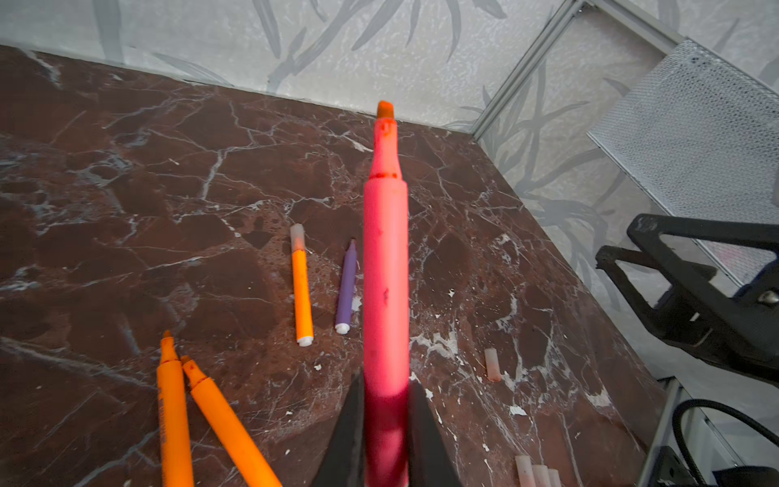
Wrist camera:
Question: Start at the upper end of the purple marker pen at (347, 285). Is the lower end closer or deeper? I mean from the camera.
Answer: Closer

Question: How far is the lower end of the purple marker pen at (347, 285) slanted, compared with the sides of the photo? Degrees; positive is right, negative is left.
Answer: -7

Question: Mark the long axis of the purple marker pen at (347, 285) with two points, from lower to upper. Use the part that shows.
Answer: (341, 334) and (352, 239)

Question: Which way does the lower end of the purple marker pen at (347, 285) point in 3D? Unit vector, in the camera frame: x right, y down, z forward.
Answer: x=-0.01, y=0.76, z=-0.65

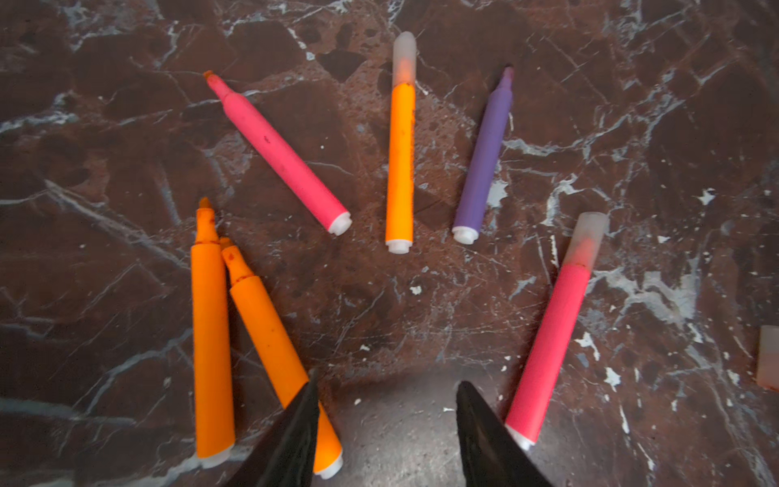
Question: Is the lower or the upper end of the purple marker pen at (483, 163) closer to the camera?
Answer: Lower

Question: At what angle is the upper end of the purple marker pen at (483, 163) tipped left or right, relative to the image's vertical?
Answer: Right by 14°

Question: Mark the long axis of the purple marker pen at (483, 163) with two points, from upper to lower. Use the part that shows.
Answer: (508, 66) and (463, 243)

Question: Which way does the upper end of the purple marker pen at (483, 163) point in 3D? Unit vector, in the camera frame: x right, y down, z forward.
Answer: x=0.31, y=-0.92, z=0.22

